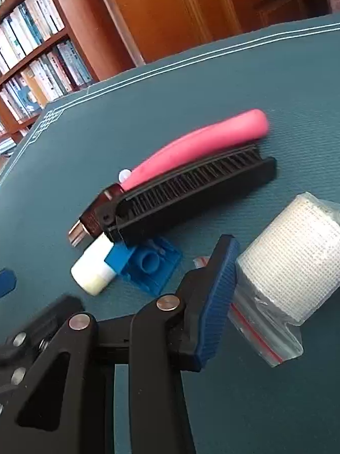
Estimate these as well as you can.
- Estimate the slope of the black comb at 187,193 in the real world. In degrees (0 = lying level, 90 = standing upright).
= 19°
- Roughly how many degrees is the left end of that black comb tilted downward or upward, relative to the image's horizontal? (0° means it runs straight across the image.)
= down by 25°
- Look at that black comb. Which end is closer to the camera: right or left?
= left
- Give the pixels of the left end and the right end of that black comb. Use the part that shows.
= 102,233 and 273,154
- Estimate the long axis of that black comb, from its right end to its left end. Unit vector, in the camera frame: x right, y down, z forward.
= x=-0.89, y=0.44, z=-0.14
